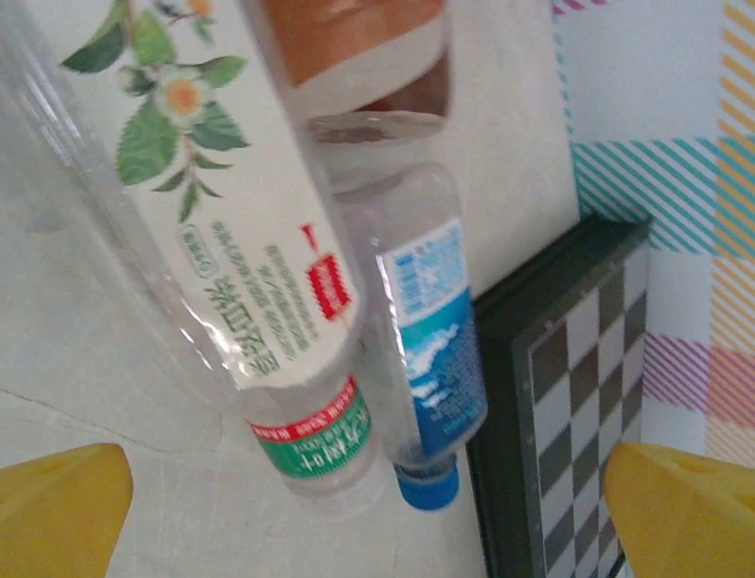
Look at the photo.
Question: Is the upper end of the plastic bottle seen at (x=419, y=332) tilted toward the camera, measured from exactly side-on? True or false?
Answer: True

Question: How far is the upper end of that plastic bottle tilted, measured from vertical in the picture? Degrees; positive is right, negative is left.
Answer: -4

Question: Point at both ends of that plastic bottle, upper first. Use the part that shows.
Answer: (x=405, y=166) and (x=432, y=508)

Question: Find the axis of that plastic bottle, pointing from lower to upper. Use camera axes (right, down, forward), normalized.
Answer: [-0.10, -0.93, -0.35]

